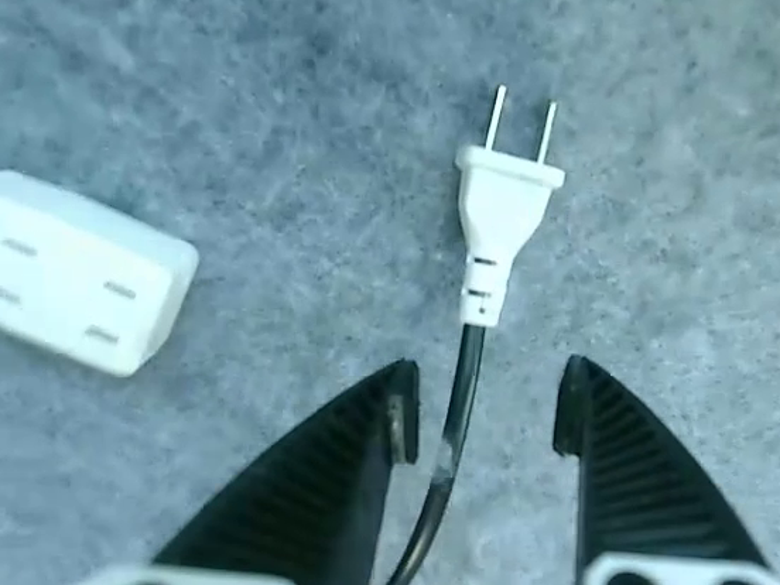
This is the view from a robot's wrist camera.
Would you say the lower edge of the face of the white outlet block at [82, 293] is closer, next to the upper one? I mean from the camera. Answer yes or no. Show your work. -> Normal (right, down, forward): [-0.11, 0.27, -0.96]
Result: No.
